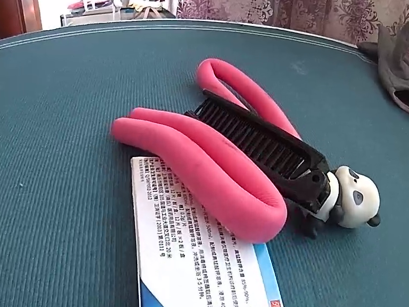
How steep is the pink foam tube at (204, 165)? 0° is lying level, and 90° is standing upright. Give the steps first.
Ends: left (124, 106); right (281, 229)
Axis, right to left (right, down, forward): (-0.66, -0.49, 0.56)
Up: (0.13, -0.76, -0.64)
Result: 5°.
